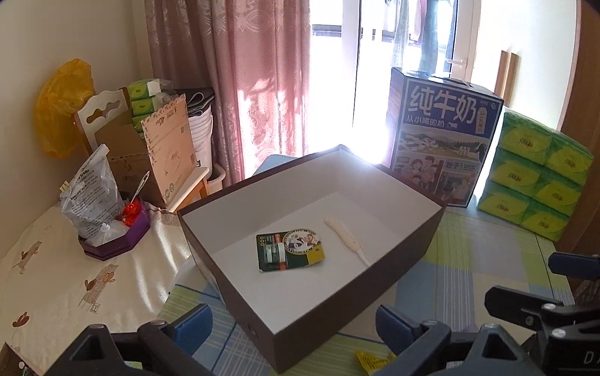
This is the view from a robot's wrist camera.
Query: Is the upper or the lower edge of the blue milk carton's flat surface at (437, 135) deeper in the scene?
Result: the lower edge
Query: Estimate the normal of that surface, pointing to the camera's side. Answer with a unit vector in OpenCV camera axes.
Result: (-0.03, 0.55, -0.83)
